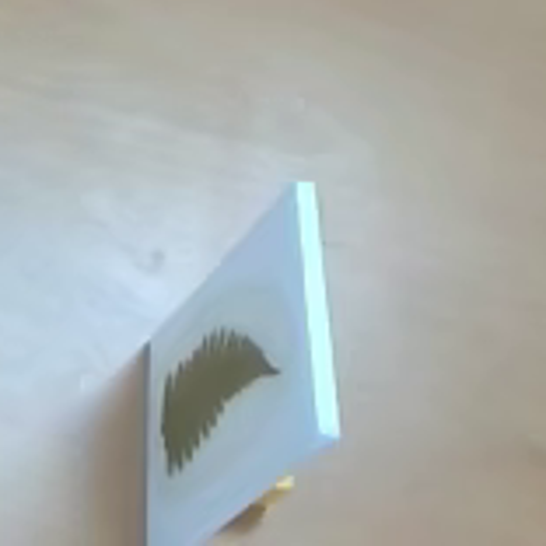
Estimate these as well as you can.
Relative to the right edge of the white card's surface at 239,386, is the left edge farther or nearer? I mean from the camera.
Farther.

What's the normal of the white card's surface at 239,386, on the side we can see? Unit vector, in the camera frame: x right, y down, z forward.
(-0.89, -0.07, -0.44)

